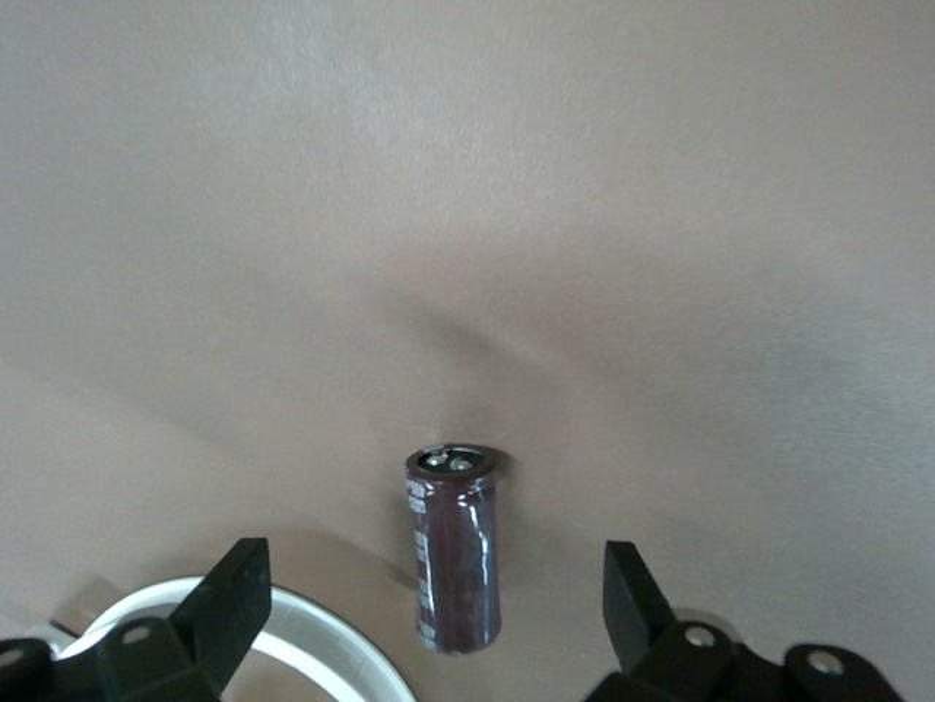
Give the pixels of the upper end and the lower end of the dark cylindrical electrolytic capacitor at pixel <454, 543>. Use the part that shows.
<444, 445> and <465, 653>
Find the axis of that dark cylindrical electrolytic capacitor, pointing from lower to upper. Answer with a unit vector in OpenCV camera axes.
(-0.09, -0.99, -0.13)
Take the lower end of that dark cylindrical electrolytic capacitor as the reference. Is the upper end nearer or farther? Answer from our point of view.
Nearer.
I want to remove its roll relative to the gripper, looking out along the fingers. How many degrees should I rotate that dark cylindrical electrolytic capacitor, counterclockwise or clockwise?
Turn it 4° clockwise.
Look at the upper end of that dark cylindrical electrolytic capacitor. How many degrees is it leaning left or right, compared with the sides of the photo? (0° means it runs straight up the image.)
6° left.
